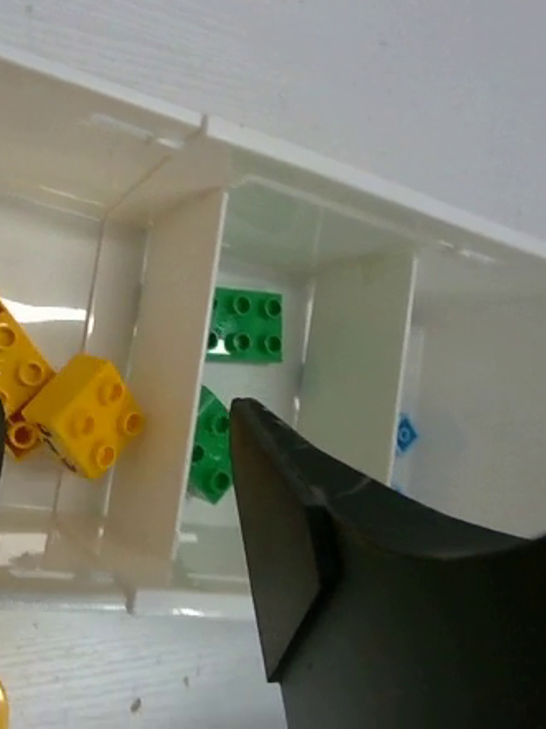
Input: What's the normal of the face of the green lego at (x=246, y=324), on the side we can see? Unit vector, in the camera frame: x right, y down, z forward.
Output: [0.56, -0.04, -0.83]
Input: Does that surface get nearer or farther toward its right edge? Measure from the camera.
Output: farther
